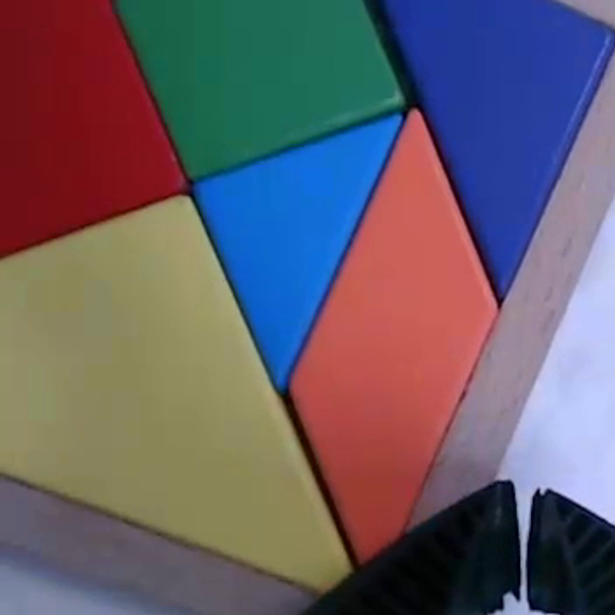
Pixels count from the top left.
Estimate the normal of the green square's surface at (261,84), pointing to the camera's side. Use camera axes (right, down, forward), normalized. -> [-0.26, -0.17, -0.95]
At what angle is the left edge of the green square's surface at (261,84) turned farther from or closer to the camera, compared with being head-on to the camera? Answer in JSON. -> {"direction": "farther", "degrees": 18}
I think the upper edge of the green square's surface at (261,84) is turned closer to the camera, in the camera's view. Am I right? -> No
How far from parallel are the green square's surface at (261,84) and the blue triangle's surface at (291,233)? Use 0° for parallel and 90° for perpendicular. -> 2 degrees
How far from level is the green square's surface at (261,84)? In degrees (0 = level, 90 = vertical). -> 2 degrees
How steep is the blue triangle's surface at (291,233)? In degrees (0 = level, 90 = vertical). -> 3 degrees
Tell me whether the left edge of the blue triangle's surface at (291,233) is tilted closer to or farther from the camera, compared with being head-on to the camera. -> Farther
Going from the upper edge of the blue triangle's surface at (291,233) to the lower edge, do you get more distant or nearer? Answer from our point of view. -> Nearer
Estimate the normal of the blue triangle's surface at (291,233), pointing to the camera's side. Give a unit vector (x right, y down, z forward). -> [-0.27, -0.14, -0.95]
